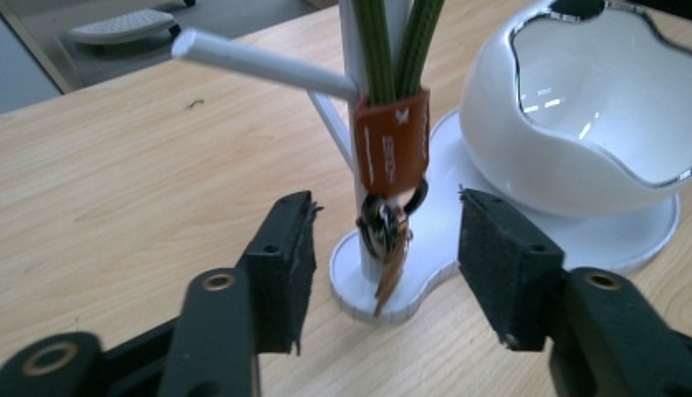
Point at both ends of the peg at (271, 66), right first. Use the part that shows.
(358, 89) and (172, 41)

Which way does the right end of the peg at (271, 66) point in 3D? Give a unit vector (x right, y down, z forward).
[0.69, -0.05, 0.73]

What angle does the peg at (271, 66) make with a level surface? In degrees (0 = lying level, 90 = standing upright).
34 degrees.

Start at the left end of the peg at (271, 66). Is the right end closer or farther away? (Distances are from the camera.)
Farther away.

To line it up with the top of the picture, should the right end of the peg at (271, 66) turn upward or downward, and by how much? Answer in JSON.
{"turn": "up", "degrees": 15}

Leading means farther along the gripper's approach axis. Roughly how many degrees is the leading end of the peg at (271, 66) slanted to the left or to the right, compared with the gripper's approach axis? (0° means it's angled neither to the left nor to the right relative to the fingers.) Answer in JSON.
{"direction": "right", "degrees": 43}

